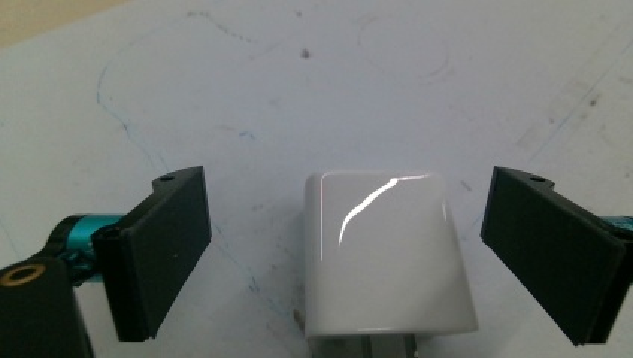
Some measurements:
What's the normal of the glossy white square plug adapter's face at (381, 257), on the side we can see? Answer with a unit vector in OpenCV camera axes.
[0.07, -0.49, -0.87]
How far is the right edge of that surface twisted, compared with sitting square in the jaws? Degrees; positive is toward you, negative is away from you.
-4
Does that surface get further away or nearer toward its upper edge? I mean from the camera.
Further away.
